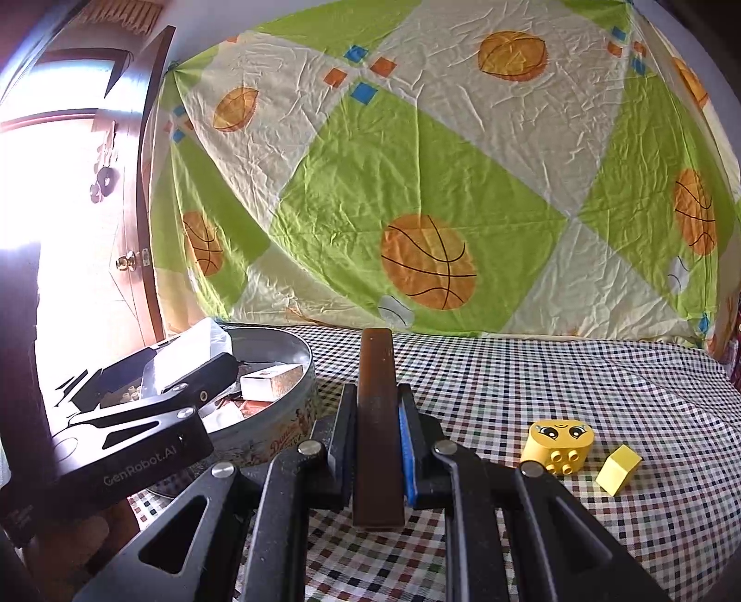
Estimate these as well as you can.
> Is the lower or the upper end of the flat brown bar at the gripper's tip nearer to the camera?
lower
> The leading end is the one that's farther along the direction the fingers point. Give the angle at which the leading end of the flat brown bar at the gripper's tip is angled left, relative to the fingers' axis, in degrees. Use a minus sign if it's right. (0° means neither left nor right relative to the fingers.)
0
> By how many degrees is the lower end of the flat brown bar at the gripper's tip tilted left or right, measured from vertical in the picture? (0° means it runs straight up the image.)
1 deg right
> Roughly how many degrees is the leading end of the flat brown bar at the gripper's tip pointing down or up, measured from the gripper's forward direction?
26 deg up
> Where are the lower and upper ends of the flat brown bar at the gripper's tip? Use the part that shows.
379,531 and 377,328
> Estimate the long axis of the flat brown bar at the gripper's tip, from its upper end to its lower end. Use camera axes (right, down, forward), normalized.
[-0.01, 0.60, -0.80]
